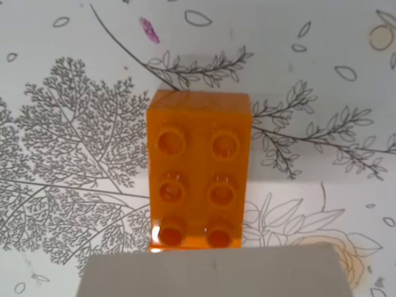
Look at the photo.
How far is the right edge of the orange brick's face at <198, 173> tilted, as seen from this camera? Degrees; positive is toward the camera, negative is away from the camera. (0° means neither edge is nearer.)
4
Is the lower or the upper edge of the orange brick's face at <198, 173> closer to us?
upper
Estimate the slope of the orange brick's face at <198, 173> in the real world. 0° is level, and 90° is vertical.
0 deg
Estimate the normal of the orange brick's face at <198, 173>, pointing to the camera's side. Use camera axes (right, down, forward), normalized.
(-0.06, 0.44, -0.89)
